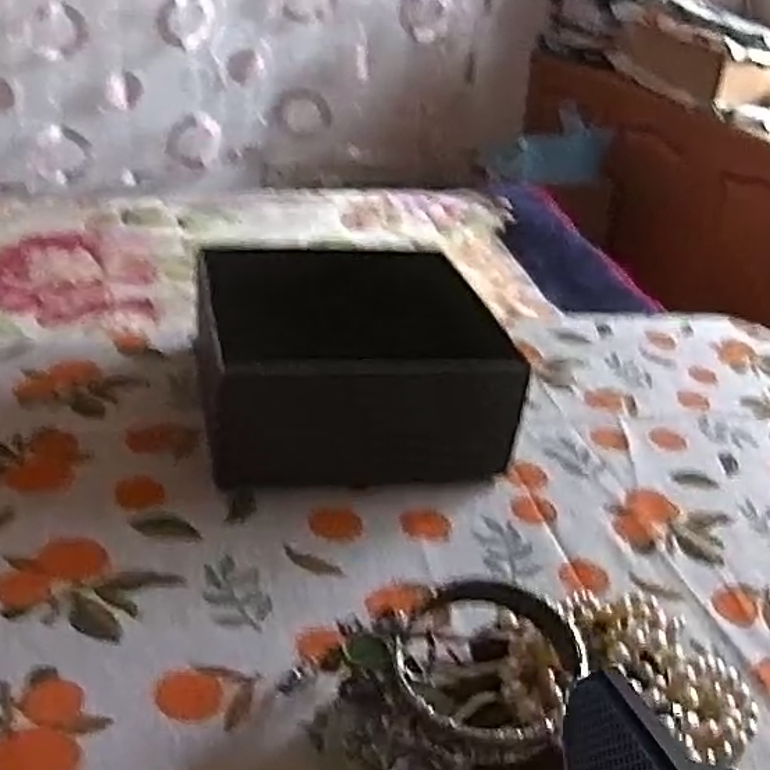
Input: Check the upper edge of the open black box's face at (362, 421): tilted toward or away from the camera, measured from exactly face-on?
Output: Toward.
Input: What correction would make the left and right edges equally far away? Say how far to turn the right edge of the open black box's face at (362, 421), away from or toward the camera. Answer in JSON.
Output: {"turn": "toward", "degrees": 14}
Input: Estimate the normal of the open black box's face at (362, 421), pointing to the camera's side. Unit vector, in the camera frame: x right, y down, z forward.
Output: x=0.23, y=0.52, z=-0.82
